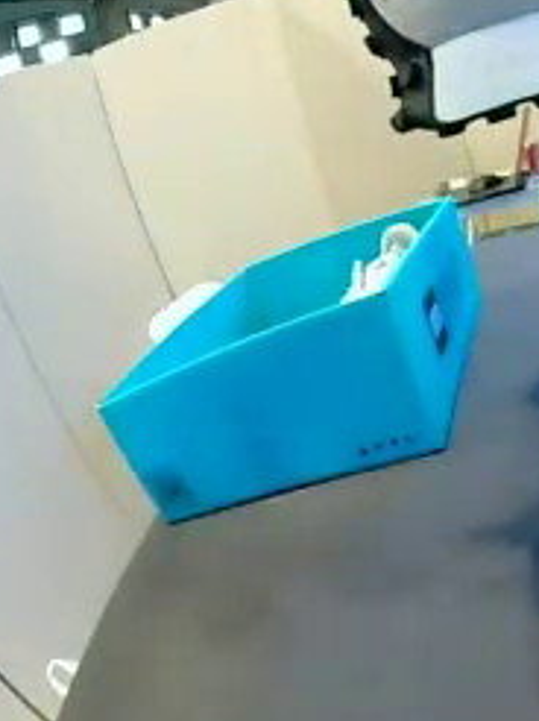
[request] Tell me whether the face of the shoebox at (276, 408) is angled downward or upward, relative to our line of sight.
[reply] down
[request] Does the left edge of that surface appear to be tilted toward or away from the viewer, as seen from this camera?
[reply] away
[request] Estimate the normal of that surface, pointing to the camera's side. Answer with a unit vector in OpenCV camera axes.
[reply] [-0.33, 0.45, -0.83]
